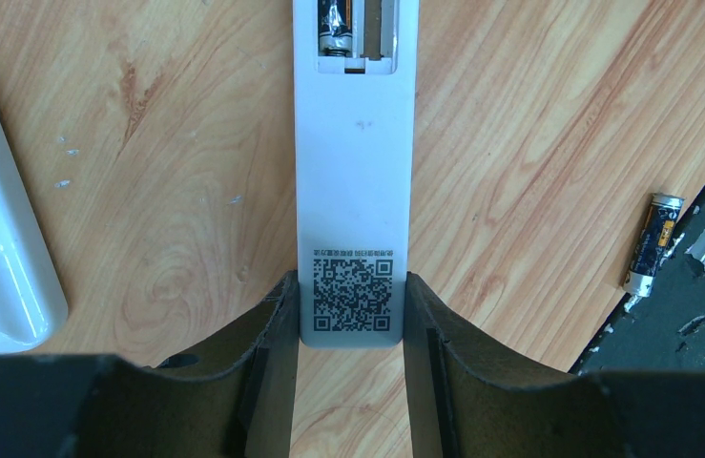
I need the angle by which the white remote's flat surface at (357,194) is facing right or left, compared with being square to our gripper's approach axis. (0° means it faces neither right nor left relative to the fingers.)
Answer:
Right by 5°
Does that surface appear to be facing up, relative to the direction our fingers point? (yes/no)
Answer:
Yes
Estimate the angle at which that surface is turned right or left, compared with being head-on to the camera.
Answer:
Right by 4°
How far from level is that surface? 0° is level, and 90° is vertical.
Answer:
4°
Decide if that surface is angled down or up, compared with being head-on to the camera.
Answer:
Down
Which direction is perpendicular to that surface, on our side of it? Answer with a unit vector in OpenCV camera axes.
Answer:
x=0.06, y=0.22, z=-0.97
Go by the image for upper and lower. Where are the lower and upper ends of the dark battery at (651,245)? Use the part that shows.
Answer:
(633,294) and (669,195)
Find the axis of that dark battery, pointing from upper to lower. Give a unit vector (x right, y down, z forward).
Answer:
x=-0.18, y=0.96, z=0.22
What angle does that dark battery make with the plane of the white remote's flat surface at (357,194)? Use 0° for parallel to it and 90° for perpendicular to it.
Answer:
1°
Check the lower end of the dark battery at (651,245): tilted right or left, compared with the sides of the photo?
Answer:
Left
